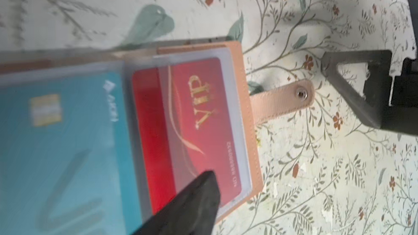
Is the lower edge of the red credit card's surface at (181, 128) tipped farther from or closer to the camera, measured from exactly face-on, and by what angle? Closer to the camera by 2°
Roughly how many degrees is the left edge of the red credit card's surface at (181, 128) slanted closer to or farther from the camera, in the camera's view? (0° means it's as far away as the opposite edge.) Closer to the camera by 36°
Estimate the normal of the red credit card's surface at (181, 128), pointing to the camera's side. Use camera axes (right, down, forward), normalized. (0.64, -0.05, -0.77)
